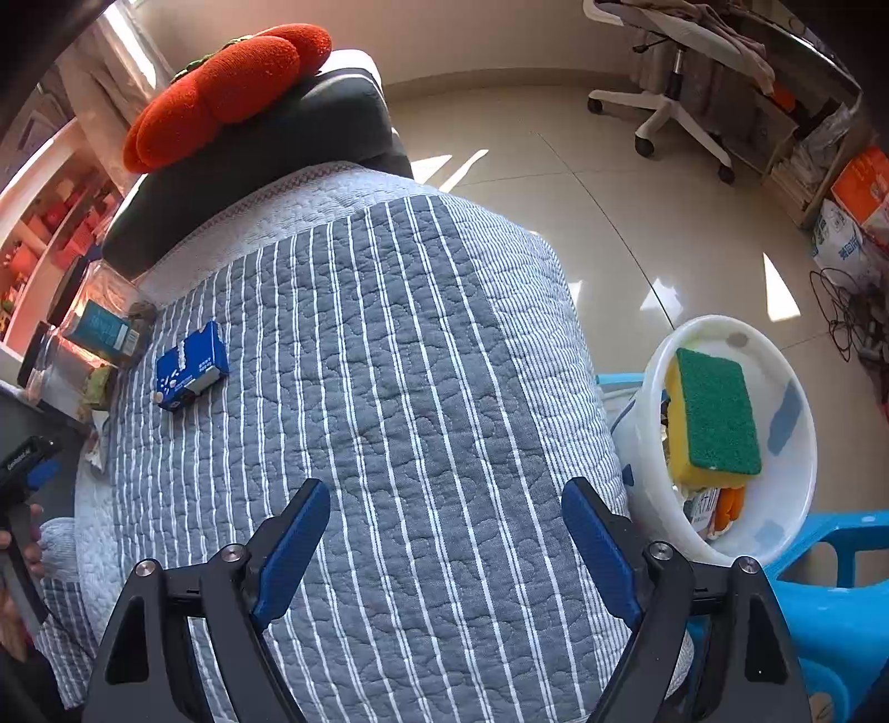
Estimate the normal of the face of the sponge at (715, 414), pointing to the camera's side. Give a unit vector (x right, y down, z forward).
x=-0.14, y=-0.64, z=-0.76
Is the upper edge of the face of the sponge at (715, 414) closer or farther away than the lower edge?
Farther away
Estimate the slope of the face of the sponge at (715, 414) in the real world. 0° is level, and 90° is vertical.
14 degrees
